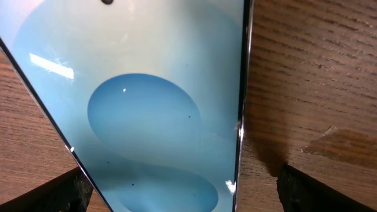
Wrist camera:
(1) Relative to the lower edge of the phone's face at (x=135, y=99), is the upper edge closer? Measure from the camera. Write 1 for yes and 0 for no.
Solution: 1
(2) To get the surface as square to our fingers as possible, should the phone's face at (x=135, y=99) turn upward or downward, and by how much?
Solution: Turn it 4 degrees up
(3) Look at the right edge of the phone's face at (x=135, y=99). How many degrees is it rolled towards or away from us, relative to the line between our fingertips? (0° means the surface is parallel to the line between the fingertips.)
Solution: 0 degrees
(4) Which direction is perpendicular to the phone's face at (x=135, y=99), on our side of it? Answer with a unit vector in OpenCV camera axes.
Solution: [-0.01, 0.51, -0.86]
